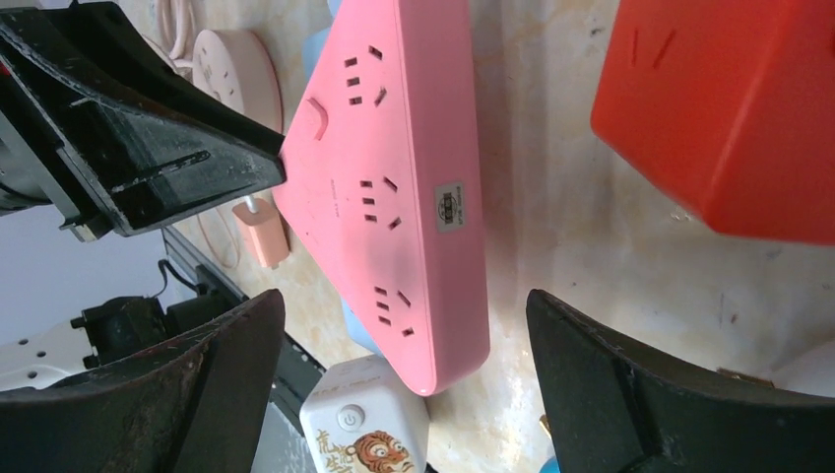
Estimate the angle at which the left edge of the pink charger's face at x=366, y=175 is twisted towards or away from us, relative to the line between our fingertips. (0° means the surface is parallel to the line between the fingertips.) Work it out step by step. Normal (right, down, forward): x=-0.75, y=0.25, z=-0.62
Line between the fingertips: x=1.00, y=0.01, z=0.01
Result: Away from us by 49°
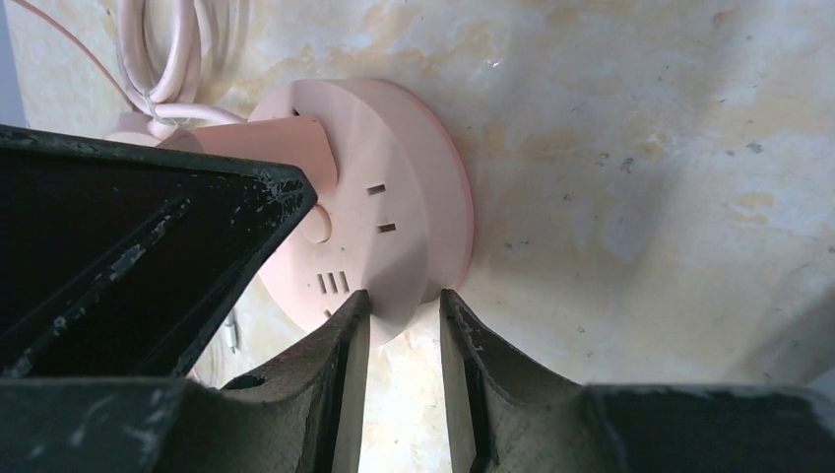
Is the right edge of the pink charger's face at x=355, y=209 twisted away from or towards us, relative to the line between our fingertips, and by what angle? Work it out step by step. Normal (right, down, forward): x=-0.56, y=0.28, z=-0.78
Line between the fingertips: x=1.00, y=0.01, z=0.01
Result: Towards us by 34°
